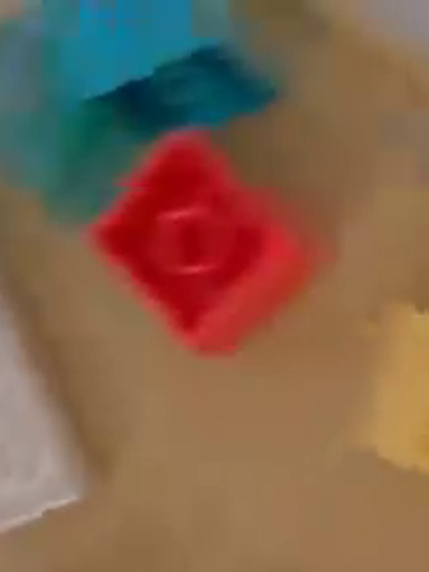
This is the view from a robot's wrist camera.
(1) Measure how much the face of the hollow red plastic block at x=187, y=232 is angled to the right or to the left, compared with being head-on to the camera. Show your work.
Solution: Normal (right, down, forward): [-0.50, -0.13, -0.86]
Result: to the left by 31°
